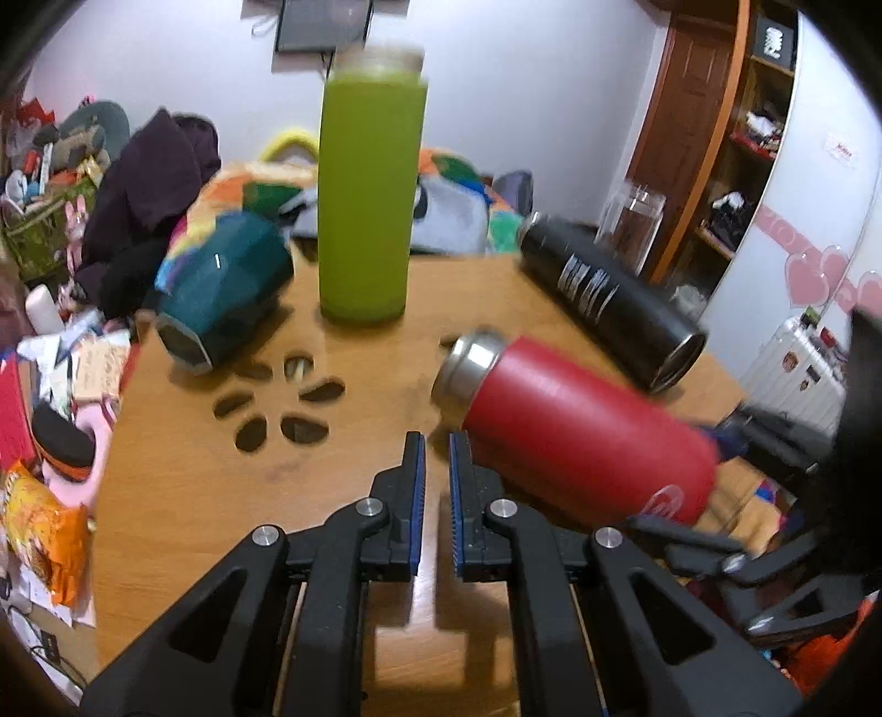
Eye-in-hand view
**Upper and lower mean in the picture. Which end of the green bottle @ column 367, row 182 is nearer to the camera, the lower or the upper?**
the upper end

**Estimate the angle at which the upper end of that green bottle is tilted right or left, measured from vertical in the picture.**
2° right

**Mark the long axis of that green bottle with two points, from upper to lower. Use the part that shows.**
column 377, row 46 and column 366, row 322

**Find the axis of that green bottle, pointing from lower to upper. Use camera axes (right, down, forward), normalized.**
(0.11, -0.75, -0.65)

